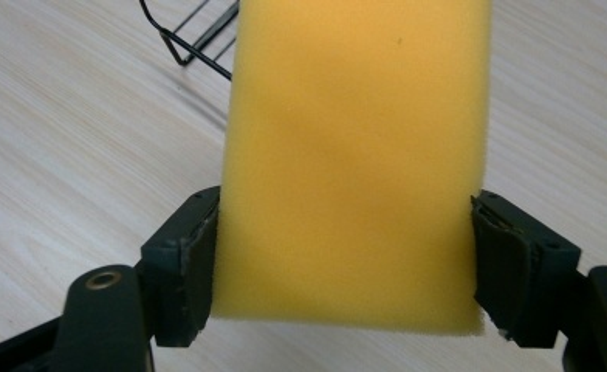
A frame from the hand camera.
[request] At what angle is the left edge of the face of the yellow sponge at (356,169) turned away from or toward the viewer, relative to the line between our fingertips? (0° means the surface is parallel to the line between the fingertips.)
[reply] 0 degrees
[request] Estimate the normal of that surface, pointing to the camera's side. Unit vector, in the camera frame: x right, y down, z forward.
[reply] x=-0.02, y=-0.05, z=-1.00
